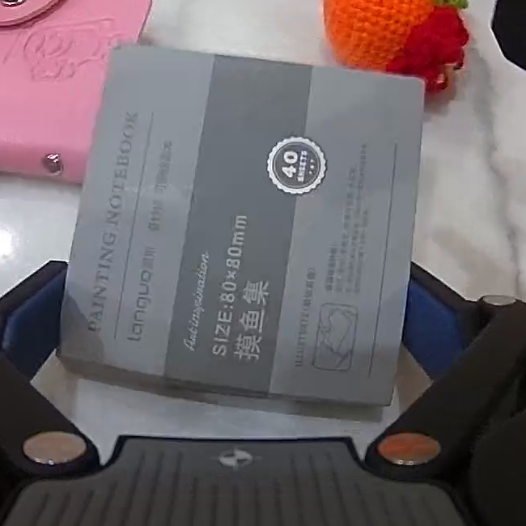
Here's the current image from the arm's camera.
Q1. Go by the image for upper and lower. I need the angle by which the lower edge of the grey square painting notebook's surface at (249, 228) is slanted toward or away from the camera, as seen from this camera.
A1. 8 degrees toward

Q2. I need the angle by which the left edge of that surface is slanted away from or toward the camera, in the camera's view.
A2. 3 degrees away

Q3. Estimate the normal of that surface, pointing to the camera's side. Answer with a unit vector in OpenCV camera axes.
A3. [-0.03, -0.08, -1.00]

